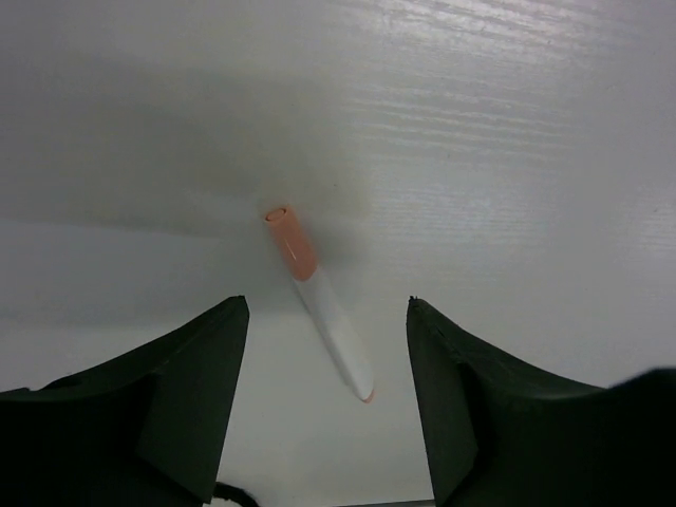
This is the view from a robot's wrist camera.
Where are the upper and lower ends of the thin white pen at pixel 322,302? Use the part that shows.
274,208 and 371,400
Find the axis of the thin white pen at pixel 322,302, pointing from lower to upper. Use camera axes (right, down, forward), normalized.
(-0.33, -0.76, -0.56)
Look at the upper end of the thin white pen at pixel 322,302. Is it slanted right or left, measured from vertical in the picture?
left
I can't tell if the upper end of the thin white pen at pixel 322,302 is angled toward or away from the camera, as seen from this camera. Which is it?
toward
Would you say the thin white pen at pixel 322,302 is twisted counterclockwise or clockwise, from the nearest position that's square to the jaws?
counterclockwise
